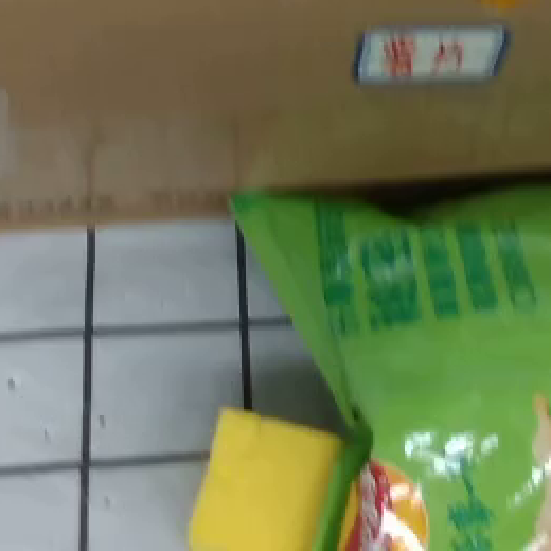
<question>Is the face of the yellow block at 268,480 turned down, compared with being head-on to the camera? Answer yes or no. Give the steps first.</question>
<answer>Normal (right, down, forward): (-0.12, -0.35, -0.93)
Result: no</answer>
